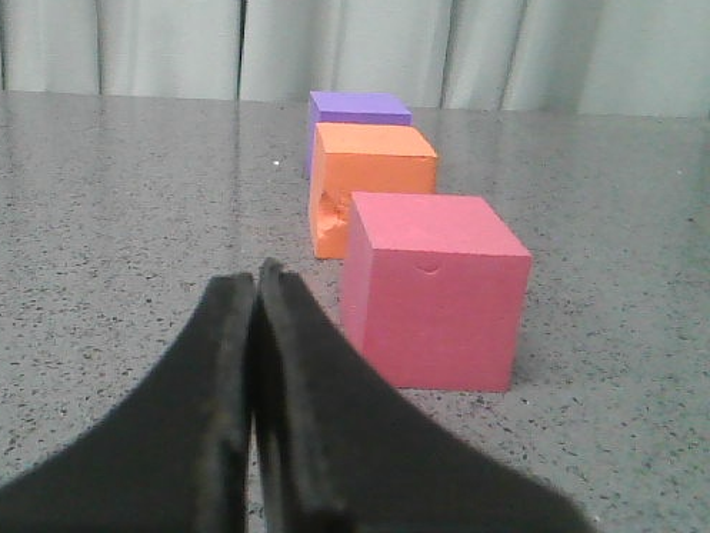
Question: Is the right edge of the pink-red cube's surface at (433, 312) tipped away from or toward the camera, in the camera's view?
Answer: Away

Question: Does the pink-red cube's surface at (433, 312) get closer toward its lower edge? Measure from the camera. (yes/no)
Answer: No

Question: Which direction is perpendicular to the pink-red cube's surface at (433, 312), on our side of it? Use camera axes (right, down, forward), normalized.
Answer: x=0.11, y=0.45, z=-0.88

